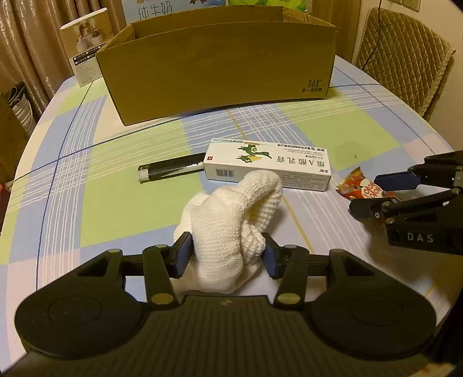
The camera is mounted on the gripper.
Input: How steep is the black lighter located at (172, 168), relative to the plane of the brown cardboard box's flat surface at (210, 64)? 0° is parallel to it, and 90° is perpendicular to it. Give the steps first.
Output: Ends: right (207, 160); left (137, 176)
Axis, left to right (right, down, forward): (0.97, -0.21, 0.10)
Other normal: (0.18, 0.81, -0.55)
Result: 3°.
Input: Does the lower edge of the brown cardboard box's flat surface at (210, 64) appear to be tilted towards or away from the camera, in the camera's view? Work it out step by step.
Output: Normal (right, down, forward): (0.18, 0.81, -0.55)
Result: Away from the camera.
